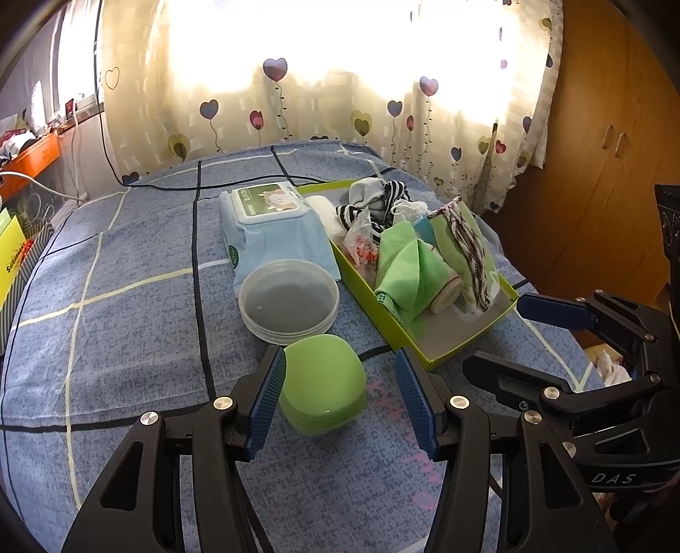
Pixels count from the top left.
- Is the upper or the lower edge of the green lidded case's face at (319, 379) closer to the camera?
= lower
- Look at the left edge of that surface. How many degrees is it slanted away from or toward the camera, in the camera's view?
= 3° toward
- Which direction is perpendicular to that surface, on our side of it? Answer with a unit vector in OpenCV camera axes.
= x=0.11, y=-0.69, z=-0.71
